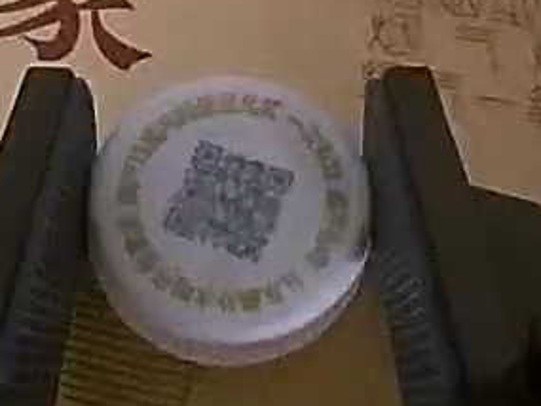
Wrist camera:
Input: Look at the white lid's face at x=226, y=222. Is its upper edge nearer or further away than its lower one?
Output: further away
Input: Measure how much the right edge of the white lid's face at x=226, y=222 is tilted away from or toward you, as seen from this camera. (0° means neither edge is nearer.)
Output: 2 deg toward me
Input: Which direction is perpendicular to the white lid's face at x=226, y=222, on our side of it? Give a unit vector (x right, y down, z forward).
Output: [0.00, -0.32, -0.95]
